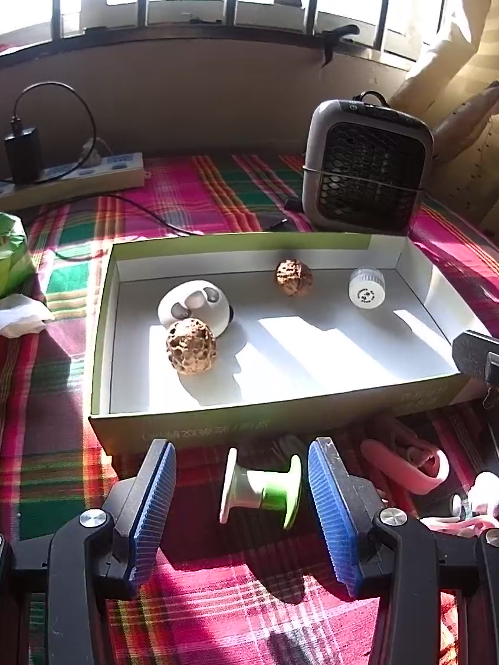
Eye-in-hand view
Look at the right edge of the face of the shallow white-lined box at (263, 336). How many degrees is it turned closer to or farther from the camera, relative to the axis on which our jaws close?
3 deg farther

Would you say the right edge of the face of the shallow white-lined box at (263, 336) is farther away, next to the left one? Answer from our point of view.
yep

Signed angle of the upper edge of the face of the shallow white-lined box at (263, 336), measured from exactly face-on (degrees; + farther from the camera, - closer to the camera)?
45

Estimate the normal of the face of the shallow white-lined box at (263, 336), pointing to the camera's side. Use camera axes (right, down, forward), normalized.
x=0.09, y=-0.71, z=-0.70

